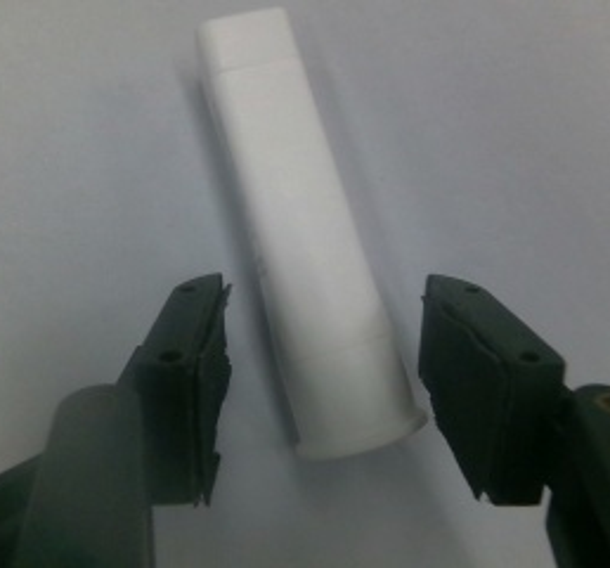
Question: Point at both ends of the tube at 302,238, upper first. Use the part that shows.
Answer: 237,11 and 362,451

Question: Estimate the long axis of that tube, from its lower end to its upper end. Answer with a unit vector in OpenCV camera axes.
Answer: (-0.27, -0.96, 0.10)

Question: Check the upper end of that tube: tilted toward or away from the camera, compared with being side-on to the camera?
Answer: Away

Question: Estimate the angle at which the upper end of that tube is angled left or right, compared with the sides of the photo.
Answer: Left by 16 degrees

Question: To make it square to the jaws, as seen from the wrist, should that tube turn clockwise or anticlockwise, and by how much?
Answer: Turn it clockwise by 17 degrees

